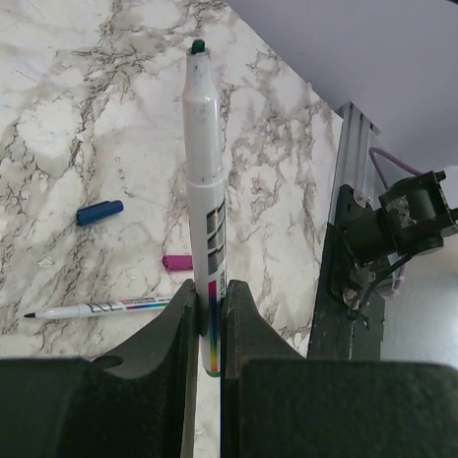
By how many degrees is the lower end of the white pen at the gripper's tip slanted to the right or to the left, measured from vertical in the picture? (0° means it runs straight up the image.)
right by 3 degrees

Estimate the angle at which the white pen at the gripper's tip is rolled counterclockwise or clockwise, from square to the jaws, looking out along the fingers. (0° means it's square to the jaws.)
0 degrees

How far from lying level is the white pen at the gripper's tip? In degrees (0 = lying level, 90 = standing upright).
47 degrees

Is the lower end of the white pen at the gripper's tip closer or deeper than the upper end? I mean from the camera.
deeper

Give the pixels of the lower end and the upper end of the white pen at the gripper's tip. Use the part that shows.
(214,376) and (198,39)

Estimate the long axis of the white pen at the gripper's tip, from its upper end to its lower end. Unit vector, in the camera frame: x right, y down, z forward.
(0.00, 0.80, 0.60)

